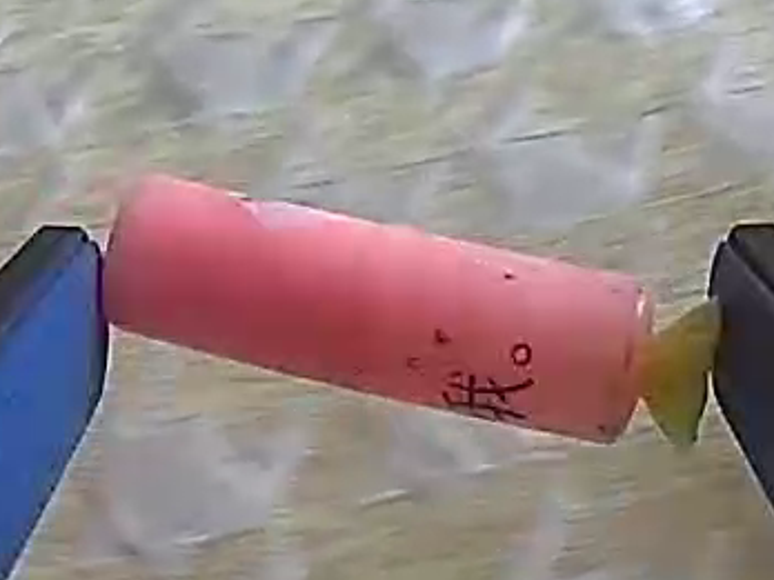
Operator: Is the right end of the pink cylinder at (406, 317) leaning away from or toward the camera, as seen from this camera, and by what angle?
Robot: 7° toward the camera
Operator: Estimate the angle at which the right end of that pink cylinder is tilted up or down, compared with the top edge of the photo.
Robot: 14° down
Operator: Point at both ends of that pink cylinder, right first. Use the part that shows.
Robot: (707, 385) and (107, 238)
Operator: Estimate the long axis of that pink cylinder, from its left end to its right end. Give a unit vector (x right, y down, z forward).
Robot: (0.96, 0.24, -0.13)
